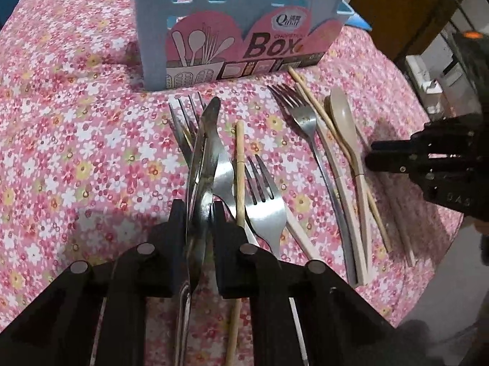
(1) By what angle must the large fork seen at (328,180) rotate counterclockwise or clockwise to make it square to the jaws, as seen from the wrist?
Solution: Turn it 21 degrees clockwise
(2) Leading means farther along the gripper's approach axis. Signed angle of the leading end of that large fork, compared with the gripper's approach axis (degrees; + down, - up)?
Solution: -57
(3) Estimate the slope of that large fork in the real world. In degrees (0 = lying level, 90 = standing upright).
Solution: 3 degrees
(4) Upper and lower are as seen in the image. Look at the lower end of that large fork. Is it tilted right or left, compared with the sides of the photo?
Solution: Right
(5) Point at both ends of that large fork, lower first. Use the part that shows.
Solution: (356,286) and (281,79)
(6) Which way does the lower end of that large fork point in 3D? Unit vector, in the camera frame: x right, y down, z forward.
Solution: [0.34, 0.94, -0.10]
